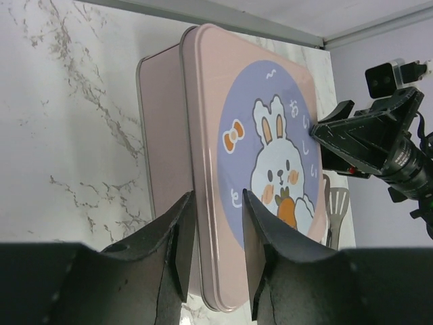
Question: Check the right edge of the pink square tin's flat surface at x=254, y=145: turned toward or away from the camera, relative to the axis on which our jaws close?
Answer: away

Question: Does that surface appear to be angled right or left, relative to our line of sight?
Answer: right

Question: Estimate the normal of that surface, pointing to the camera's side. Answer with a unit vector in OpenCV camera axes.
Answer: [0.74, -0.05, -0.67]

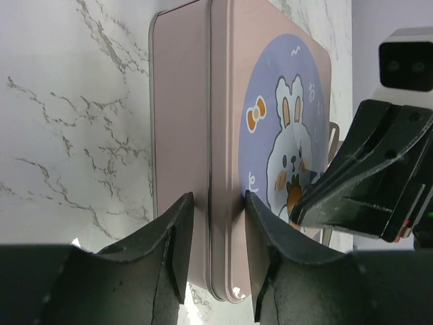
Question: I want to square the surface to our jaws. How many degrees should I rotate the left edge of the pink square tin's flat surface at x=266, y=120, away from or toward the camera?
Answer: turn it 52° away from the camera

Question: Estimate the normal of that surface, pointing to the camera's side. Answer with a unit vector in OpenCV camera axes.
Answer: [0.78, 0.09, -0.62]

